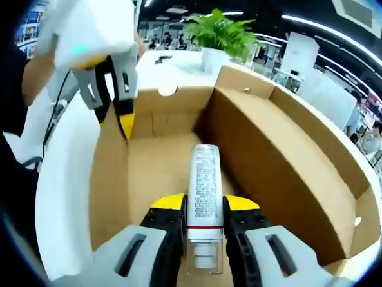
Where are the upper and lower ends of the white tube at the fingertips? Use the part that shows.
(205, 144) and (204, 274)
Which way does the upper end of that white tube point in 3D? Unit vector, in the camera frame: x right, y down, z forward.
[0.06, -0.79, 0.61]
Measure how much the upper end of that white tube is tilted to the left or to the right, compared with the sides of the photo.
0°
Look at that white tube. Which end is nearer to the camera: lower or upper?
the lower end
